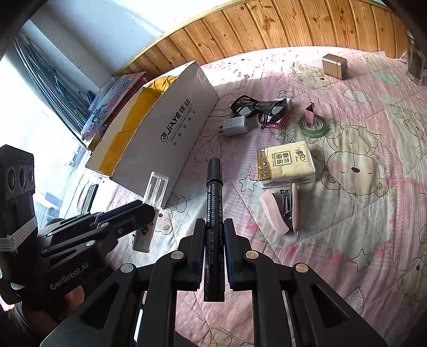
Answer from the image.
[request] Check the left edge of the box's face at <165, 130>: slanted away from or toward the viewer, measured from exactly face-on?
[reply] toward the viewer
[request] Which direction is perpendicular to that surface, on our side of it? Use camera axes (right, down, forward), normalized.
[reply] [0.83, 0.10, -0.55]
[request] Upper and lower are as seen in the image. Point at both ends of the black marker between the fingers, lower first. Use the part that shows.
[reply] <214, 302> and <215, 157>
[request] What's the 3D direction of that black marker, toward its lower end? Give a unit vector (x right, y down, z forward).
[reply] [-0.01, 0.71, -0.71]
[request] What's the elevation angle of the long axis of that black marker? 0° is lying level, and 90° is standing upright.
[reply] 10°
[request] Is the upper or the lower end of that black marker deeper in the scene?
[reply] the upper end
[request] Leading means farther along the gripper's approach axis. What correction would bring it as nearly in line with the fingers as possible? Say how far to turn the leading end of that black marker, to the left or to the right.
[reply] turn it 1° to the left
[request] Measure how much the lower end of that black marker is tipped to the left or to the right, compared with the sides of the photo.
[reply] 0°
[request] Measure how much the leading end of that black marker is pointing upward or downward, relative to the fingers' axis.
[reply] 33° upward
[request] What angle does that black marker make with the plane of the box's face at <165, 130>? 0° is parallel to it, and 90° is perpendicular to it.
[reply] 27°
